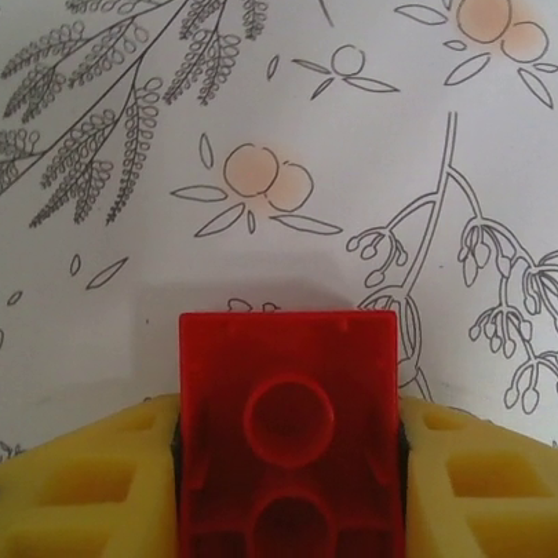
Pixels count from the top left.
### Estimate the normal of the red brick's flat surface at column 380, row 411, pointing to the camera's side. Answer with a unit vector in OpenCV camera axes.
x=0.00, y=0.07, z=-1.00

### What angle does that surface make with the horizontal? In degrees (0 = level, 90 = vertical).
6 degrees

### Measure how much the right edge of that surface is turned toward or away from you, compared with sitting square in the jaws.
Away from me by 1 degree

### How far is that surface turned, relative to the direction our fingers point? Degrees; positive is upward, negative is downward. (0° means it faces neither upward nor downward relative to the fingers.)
27

